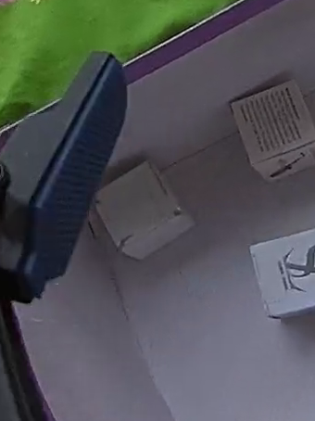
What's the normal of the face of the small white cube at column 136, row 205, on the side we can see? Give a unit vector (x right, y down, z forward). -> [-0.30, -0.22, -0.93]
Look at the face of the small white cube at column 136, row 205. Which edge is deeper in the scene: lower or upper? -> The upper edge
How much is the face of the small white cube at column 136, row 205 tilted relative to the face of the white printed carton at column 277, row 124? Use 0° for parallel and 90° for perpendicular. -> 1°
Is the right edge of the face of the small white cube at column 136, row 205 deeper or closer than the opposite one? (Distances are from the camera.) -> Closer
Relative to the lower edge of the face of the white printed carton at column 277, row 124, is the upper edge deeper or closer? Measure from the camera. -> Deeper
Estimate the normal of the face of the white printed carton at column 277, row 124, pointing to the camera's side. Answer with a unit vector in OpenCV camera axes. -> [-0.32, -0.21, -0.92]
